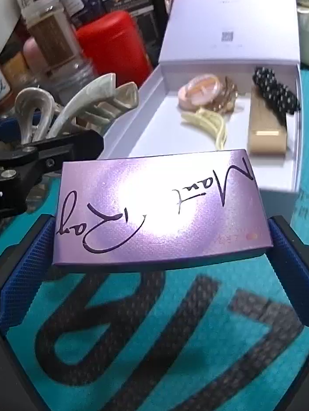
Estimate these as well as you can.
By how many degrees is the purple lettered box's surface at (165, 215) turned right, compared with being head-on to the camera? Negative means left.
-1
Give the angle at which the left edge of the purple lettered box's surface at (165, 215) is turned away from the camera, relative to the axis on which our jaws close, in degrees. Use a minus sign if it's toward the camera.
2
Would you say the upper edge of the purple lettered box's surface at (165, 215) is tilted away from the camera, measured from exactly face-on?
yep
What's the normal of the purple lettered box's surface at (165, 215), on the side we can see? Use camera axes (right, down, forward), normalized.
x=-0.05, y=-0.41, z=-0.91
